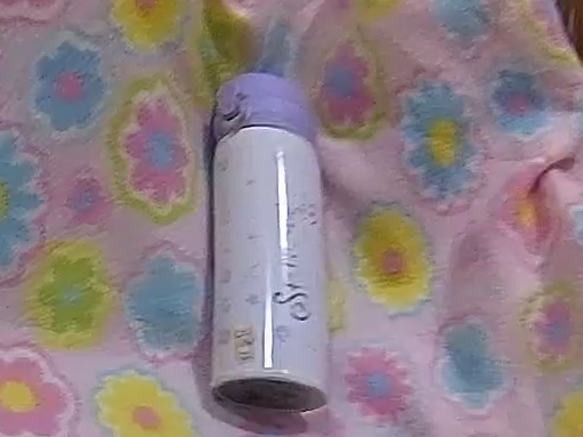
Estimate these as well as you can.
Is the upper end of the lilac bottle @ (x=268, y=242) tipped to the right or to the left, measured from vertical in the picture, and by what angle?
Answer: 3° to the left
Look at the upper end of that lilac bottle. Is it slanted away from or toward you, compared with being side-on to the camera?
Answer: Away from me
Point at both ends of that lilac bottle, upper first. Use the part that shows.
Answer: (x=252, y=72) and (x=272, y=413)
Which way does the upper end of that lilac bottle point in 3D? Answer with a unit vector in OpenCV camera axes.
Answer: (-0.03, -0.87, 0.48)
